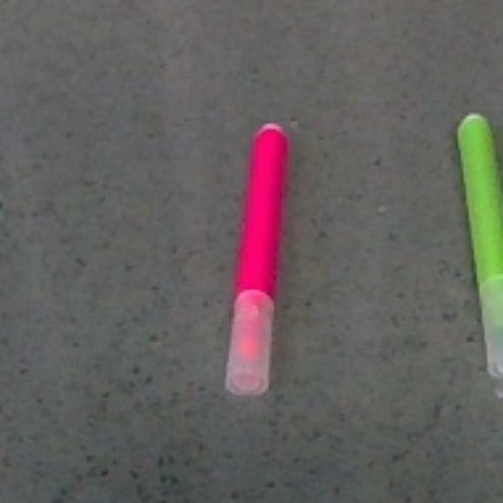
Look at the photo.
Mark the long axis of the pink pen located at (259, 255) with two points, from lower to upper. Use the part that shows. (244, 394) and (272, 124)
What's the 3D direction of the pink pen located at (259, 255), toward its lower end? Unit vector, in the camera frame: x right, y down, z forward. [-0.08, 0.75, -0.66]
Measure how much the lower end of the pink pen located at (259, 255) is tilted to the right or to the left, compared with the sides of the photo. Left by 6 deg.
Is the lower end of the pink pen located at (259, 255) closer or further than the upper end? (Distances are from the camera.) Closer.
